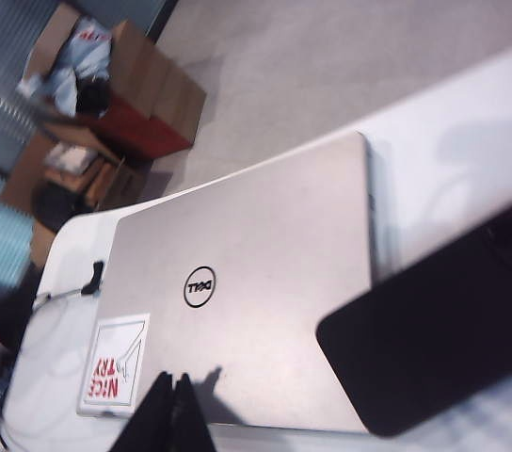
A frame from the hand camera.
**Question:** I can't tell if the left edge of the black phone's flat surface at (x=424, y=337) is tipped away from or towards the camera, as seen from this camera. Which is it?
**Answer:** Away

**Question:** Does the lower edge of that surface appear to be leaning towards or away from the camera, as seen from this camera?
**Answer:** Towards

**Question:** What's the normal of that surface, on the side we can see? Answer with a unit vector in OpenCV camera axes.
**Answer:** x=-0.46, y=-0.42, z=-0.78

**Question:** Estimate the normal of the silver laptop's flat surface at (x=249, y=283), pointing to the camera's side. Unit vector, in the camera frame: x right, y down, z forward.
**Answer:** x=-0.58, y=-0.40, z=-0.71

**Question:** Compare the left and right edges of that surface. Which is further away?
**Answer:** Left

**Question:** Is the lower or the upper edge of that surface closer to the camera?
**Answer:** Lower

